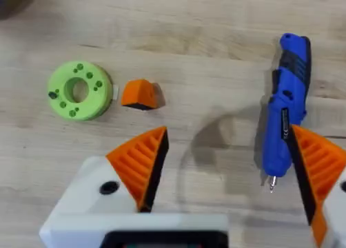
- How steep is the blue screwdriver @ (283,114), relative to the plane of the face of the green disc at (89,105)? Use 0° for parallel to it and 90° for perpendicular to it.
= 2 degrees.
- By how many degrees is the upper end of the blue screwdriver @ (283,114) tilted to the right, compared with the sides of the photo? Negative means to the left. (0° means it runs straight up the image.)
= 12
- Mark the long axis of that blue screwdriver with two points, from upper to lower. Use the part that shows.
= (300,34) and (267,191)
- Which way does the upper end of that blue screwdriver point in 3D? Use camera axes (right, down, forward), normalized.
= x=0.23, y=-0.97, z=0.01
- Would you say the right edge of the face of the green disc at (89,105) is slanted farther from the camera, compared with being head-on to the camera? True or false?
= False.
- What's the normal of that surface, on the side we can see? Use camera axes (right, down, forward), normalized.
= x=-0.21, y=-0.02, z=-0.98
